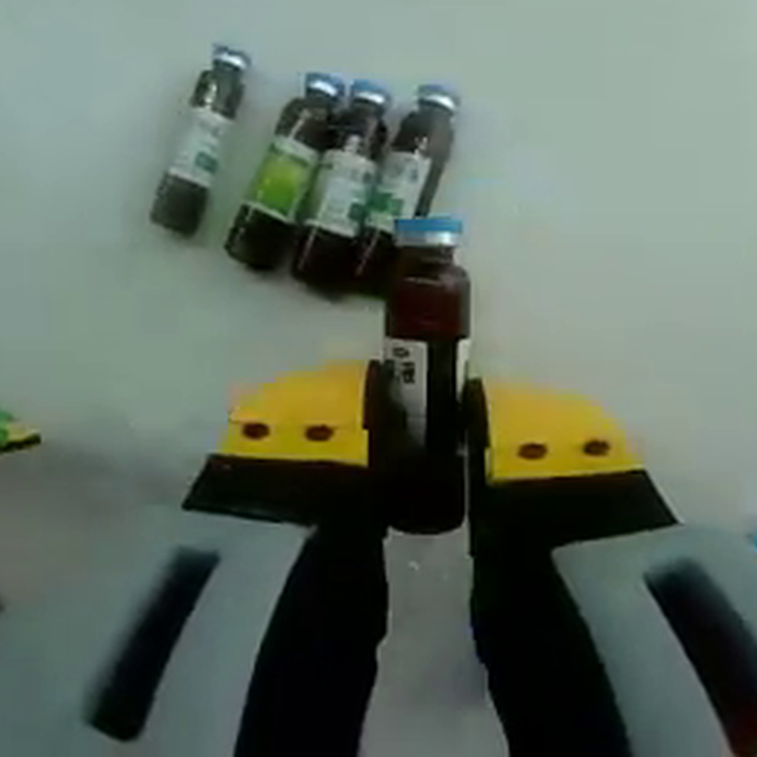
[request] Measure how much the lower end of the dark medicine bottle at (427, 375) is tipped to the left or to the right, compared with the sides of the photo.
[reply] 1° left
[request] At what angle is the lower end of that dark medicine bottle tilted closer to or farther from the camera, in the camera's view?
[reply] 3° farther
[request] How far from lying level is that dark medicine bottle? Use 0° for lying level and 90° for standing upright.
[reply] 1°
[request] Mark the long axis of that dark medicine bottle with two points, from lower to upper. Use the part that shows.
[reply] (425, 530) and (430, 217)
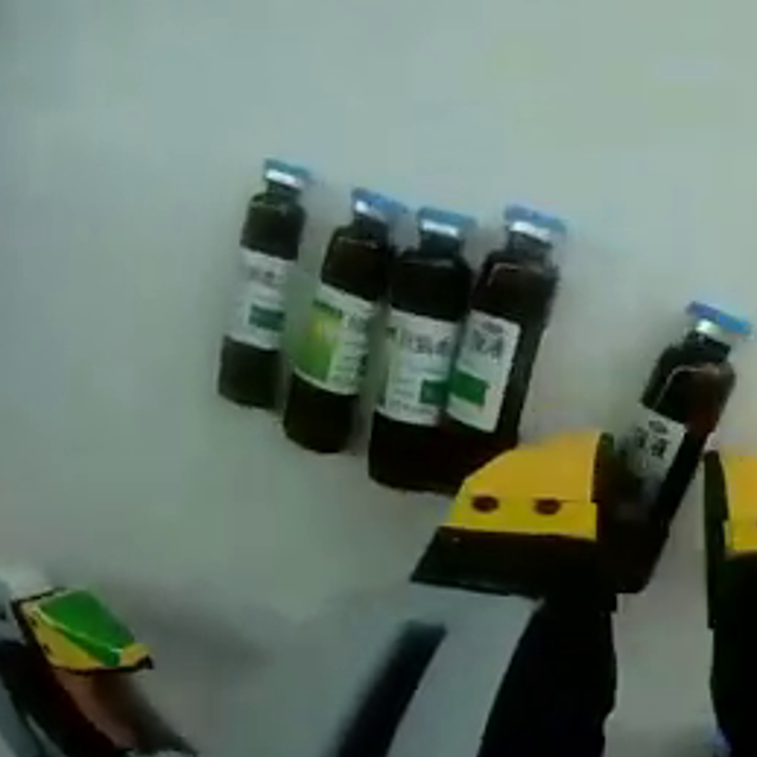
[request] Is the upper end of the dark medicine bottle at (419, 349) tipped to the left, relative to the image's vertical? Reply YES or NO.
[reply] NO
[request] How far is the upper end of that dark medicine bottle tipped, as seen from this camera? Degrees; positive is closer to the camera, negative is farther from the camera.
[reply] 7
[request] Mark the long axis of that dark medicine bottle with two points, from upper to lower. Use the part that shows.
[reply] (448, 211) and (398, 488)
